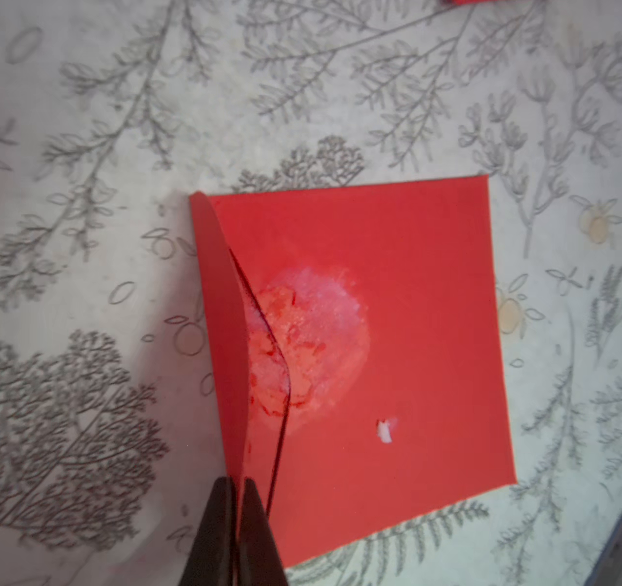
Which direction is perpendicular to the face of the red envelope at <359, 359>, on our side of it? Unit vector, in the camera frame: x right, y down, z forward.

x=0.44, y=0.00, z=-0.90

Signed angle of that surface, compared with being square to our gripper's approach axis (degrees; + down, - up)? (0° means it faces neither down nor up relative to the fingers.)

-25

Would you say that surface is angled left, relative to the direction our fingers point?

no

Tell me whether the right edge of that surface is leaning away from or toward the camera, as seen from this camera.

away from the camera

